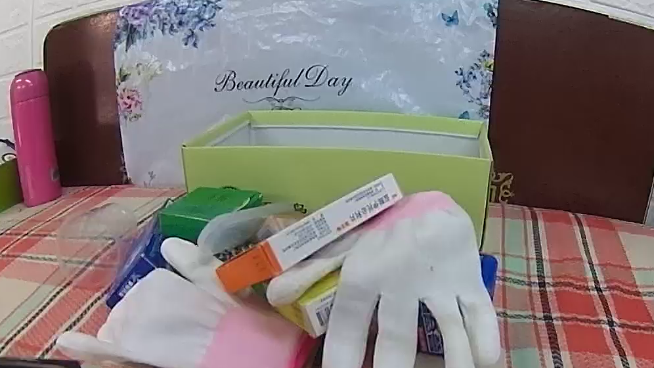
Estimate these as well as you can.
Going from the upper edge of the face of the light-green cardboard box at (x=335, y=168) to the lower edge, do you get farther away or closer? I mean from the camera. Farther away.
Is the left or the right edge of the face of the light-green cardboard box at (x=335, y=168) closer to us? Right.
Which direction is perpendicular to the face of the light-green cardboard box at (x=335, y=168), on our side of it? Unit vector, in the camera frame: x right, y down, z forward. (-0.25, 0.33, -0.91)
